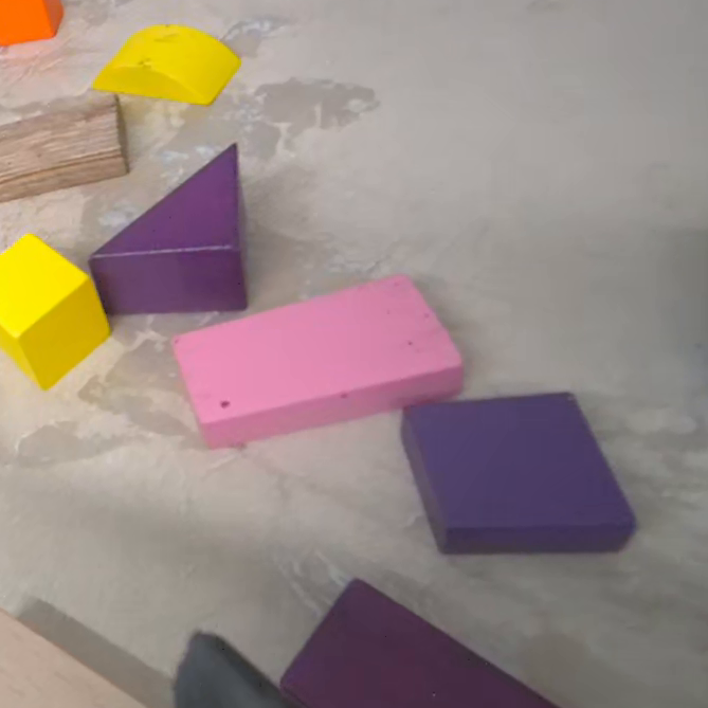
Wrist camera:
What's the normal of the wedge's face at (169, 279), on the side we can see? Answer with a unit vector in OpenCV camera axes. (0.07, 0.81, -0.58)
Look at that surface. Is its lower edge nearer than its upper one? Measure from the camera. No
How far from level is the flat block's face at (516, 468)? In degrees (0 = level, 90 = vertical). 1°
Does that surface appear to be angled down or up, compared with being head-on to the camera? Up
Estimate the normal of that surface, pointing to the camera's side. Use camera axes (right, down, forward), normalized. (0.02, -0.54, -0.84)
